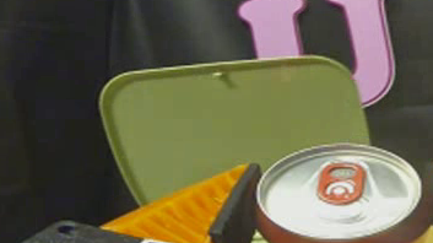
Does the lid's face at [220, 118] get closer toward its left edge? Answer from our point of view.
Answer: No.
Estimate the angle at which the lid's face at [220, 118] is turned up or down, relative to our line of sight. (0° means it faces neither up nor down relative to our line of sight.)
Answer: 14 deg down.
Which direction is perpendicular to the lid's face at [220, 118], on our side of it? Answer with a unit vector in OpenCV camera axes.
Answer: [-0.16, 0.25, -0.95]
